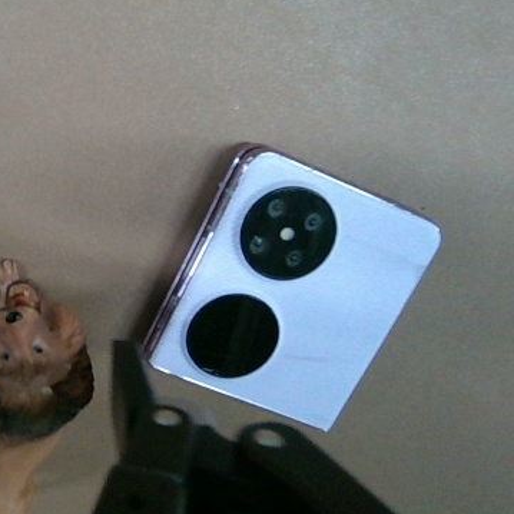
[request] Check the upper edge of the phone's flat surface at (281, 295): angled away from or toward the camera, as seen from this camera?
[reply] toward
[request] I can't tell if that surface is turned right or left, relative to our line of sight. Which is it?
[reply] right
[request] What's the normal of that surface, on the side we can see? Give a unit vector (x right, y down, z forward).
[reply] (0.37, 0.36, -0.86)
